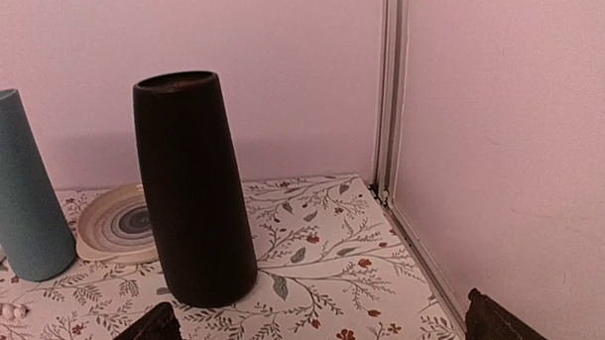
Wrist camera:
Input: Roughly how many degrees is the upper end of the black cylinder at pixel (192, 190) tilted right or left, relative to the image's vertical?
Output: 11° left
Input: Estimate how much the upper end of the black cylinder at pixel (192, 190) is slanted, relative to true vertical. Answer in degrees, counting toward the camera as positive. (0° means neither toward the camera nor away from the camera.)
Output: -3
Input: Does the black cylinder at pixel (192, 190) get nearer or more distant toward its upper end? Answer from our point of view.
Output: nearer
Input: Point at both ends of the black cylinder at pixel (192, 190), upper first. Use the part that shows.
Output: (174, 72) and (220, 306)
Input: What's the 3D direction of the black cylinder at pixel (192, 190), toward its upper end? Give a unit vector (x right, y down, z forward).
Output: [-0.05, -0.92, -0.40]
